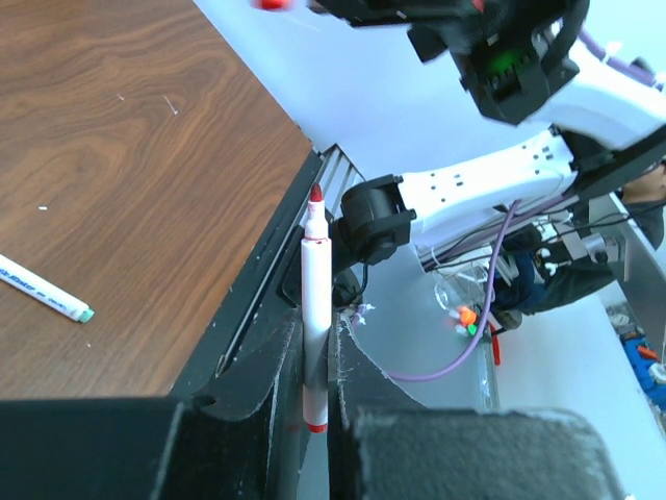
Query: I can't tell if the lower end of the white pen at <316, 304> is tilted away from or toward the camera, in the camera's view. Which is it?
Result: Away from the camera.
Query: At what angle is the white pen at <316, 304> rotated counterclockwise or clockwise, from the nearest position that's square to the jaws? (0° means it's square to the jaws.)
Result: Clockwise by 1 degree.
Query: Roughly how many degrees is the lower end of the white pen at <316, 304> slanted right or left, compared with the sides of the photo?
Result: Left by 1 degree.
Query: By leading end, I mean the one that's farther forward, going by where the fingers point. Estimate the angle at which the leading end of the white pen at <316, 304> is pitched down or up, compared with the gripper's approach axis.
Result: Up by 55 degrees.
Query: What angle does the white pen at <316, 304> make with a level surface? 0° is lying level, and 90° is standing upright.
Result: 33 degrees.
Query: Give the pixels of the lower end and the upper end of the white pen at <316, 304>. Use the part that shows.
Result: <315, 432> and <317, 184>
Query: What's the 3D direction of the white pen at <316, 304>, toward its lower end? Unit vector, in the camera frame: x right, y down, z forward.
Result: x=-0.02, y=0.97, z=0.22
